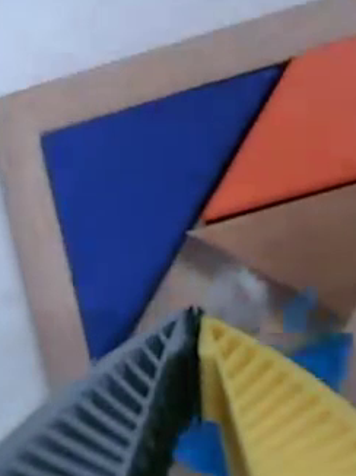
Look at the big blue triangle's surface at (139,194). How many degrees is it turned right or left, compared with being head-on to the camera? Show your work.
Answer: Normal (right, down, forward): [-0.22, -0.01, -0.98]
Result: left by 16°
